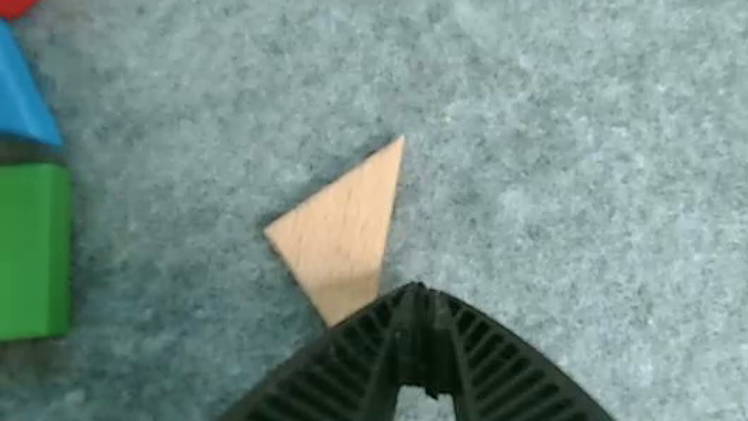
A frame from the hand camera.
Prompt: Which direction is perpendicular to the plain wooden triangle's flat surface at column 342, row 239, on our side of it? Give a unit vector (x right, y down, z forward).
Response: x=-0.06, y=-0.10, z=-0.99

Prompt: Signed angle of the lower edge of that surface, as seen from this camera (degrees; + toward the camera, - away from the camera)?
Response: 3

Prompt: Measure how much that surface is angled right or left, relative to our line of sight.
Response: Left by 6 degrees

